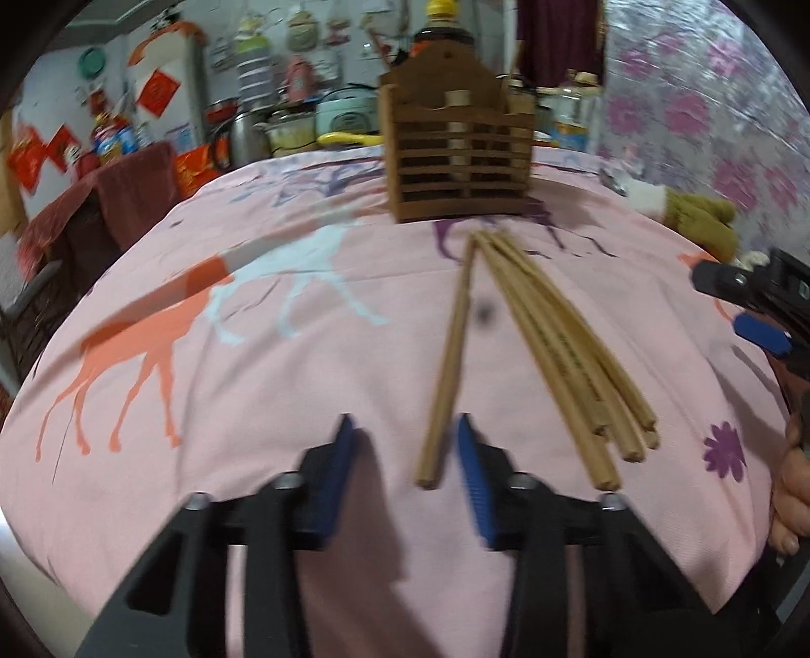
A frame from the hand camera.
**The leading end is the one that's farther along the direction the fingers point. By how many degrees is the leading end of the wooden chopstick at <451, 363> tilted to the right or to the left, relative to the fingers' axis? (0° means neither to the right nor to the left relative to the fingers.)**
15° right.

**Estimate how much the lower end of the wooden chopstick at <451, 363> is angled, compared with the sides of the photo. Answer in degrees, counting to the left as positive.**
10

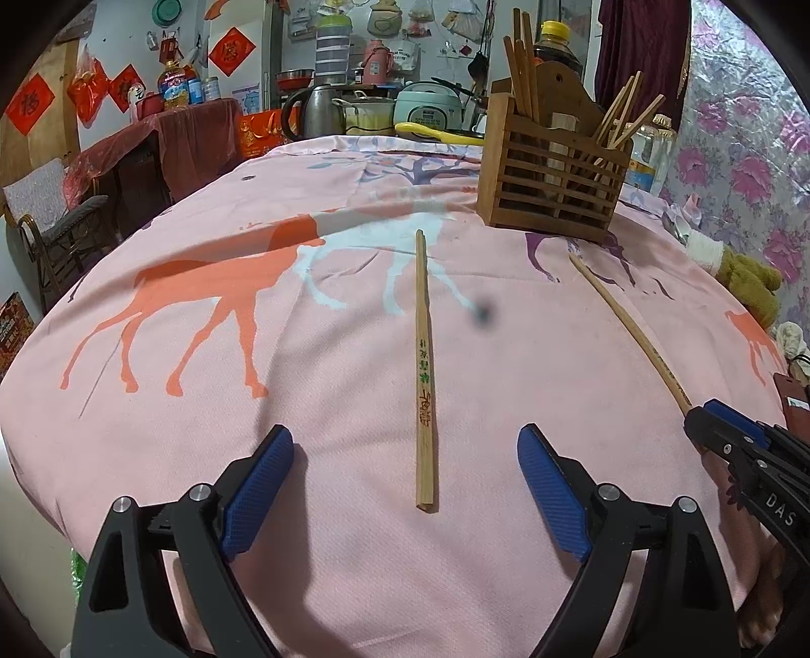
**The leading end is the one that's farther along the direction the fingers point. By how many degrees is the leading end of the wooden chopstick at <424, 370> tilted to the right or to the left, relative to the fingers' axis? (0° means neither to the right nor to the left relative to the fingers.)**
2° right.

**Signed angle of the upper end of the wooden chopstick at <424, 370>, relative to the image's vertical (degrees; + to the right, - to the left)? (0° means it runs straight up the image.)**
-1

